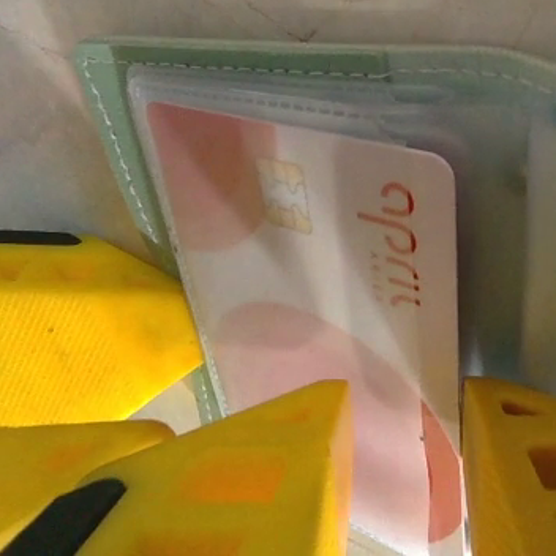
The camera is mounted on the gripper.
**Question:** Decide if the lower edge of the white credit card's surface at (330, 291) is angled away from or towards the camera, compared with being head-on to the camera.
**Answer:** away from the camera

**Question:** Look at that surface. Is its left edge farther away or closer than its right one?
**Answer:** farther away

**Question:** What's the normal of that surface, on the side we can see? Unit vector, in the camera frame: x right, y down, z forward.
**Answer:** [-0.60, 0.53, -0.60]

